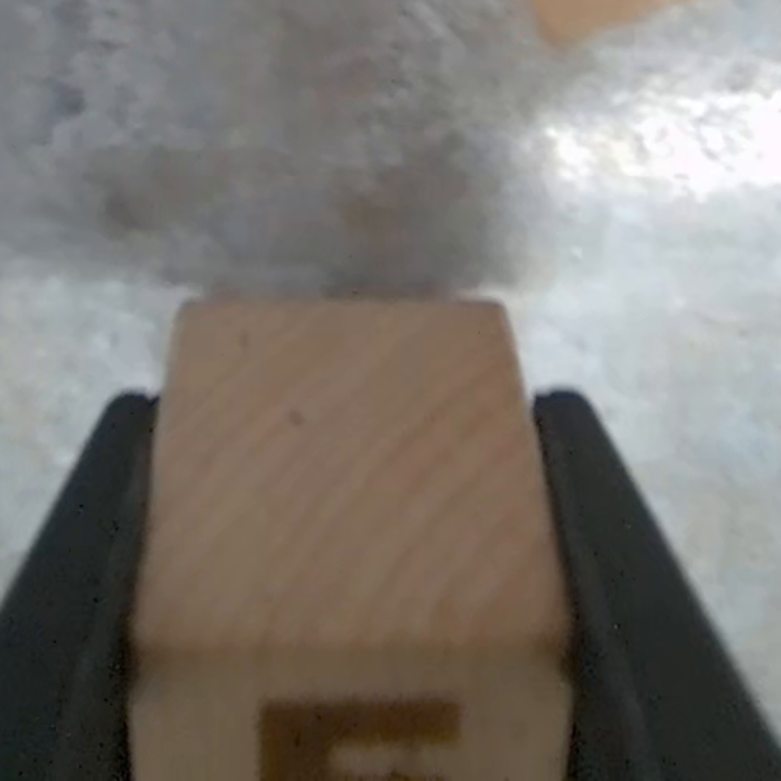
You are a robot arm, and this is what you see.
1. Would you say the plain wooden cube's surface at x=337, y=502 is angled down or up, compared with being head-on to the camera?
Up.
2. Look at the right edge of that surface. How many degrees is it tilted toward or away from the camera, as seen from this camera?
5° away.
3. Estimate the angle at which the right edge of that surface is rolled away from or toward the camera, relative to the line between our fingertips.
5° away.
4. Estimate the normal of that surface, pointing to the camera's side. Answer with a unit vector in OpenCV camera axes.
x=0.09, y=-0.68, z=-0.73
